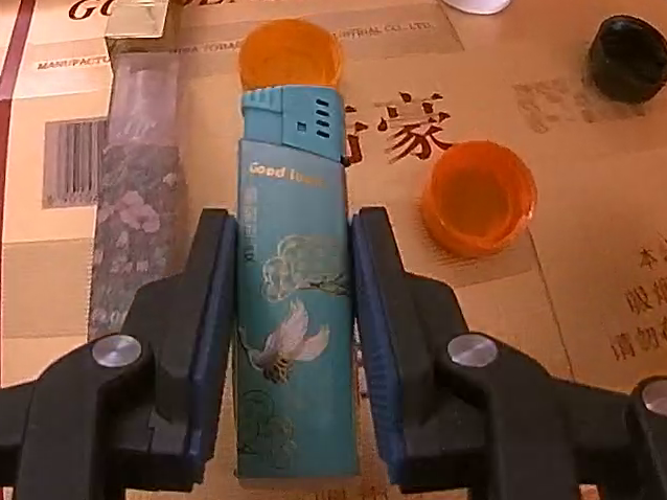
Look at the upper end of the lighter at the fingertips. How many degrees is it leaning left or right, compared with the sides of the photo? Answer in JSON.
{"direction": "left", "degrees": 2}
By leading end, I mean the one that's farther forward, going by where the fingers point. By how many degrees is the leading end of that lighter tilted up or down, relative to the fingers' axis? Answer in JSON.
{"direction": "up", "degrees": 42}
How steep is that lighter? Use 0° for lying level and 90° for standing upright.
9 degrees.
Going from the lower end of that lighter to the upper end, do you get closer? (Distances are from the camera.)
No.
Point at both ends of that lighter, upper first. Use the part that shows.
<292, 86> and <303, 478>
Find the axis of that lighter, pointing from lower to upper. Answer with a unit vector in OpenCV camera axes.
x=-0.05, y=-0.96, z=0.28
